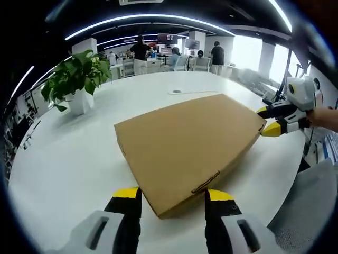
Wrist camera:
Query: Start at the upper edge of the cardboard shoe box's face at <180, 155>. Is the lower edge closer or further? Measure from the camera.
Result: Closer.
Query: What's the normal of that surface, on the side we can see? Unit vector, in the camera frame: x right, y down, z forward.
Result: (0.02, -0.76, -0.65)
